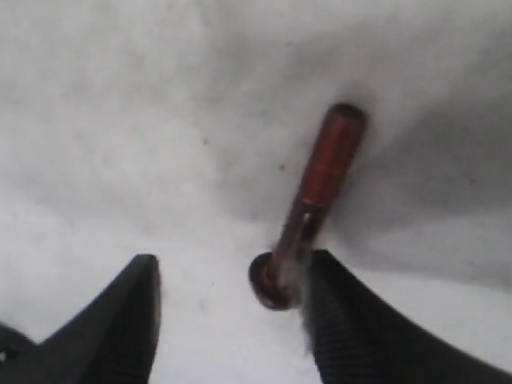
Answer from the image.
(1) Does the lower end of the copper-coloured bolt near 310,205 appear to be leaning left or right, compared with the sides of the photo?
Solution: Left
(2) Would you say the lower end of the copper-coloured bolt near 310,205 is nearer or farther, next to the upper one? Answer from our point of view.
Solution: Farther
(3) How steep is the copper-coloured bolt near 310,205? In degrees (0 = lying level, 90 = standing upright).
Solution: 5 degrees
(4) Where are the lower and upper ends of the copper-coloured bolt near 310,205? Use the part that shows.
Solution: 262,304 and 358,108
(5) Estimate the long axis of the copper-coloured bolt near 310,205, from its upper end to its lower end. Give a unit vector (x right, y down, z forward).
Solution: x=-0.26, y=0.70, z=0.67
